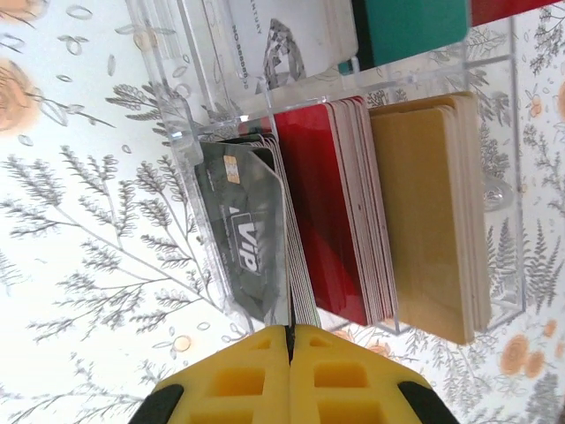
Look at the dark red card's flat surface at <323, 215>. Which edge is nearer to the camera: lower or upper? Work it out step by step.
Normal (right, down, forward): x=-0.74, y=0.33, z=-0.58
Result: upper
